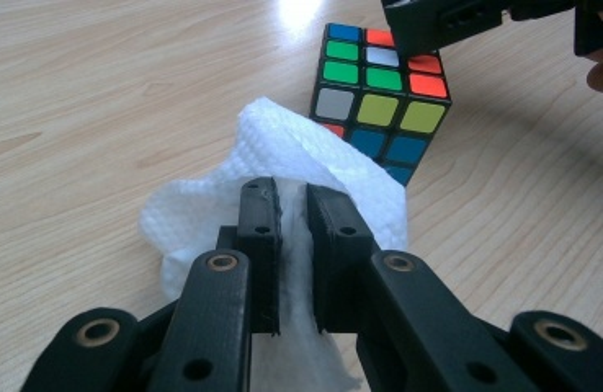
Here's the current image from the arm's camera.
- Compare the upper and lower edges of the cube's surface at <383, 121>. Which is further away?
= The lower edge.
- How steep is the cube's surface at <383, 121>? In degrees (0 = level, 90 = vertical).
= 88 deg.
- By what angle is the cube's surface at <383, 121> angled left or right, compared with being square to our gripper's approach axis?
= Left by 10 deg.
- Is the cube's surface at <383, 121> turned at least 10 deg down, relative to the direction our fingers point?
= Yes.
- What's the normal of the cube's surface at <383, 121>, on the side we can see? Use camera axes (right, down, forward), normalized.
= (-0.07, 0.75, -0.66)
